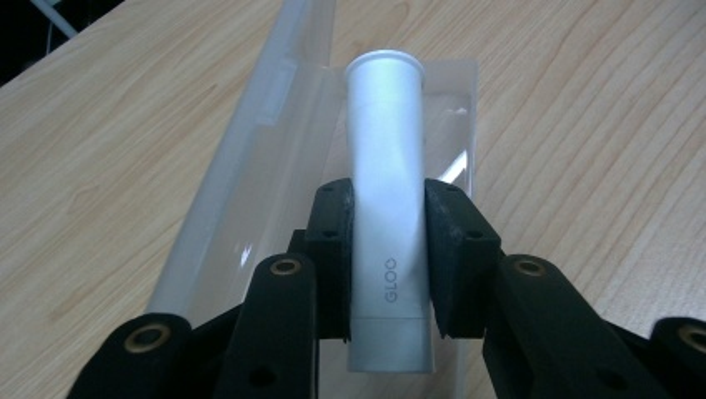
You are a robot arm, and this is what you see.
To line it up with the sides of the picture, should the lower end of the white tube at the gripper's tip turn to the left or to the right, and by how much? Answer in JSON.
{"turn": "left", "degrees": 1}
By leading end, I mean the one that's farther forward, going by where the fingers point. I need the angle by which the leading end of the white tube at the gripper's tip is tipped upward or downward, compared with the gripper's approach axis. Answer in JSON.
{"direction": "up", "degrees": 56}
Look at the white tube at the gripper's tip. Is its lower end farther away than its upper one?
No
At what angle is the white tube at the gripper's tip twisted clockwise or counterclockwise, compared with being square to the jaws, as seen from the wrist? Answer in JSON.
{"direction": "none", "degrees": 0}
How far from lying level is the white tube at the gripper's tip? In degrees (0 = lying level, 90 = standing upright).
14°
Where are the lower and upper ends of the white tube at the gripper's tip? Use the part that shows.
(x=390, y=372) and (x=385, y=50)
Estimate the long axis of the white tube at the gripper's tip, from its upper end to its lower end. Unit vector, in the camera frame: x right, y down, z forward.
x=-0.01, y=0.96, z=-0.26
